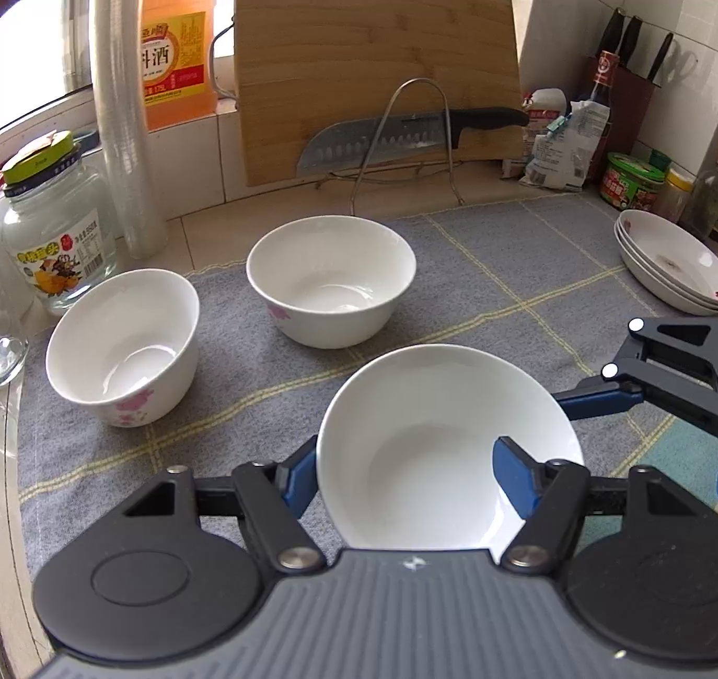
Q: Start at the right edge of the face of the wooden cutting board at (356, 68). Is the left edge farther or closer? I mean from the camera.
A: closer
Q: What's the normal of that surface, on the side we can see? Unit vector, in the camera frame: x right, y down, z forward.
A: x=0.44, y=0.34, z=-0.83
